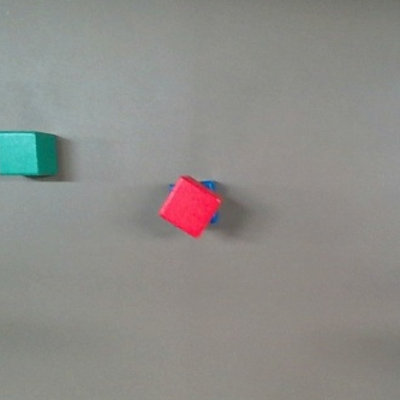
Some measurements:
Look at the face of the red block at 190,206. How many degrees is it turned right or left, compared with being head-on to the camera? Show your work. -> Normal (right, down, forward): x=-0.11, y=0.07, z=-0.99
Result: Left by 8 deg.
